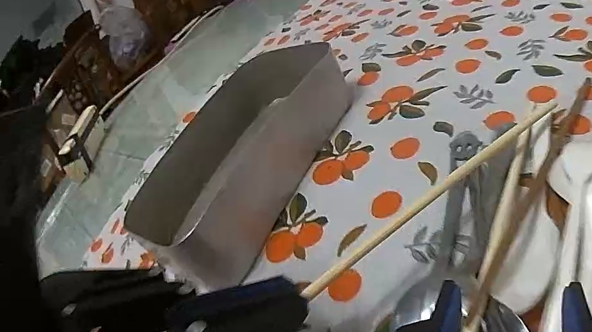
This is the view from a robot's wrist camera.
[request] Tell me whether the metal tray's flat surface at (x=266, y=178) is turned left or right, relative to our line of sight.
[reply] right
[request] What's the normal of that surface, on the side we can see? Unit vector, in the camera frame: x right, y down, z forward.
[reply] [0.71, 0.05, -0.70]
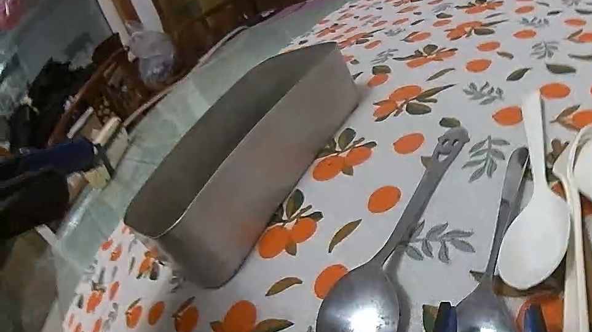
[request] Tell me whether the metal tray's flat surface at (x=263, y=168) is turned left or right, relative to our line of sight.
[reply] right
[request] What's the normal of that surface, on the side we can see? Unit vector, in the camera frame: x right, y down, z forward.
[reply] [0.66, 0.03, -0.75]
